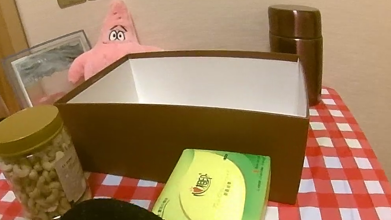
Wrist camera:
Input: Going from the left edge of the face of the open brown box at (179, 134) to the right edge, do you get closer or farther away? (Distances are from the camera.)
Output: Closer
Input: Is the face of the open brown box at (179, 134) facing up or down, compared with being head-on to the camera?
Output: Down
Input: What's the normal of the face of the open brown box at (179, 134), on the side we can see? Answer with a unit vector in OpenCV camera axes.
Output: x=-0.28, y=0.45, z=-0.84
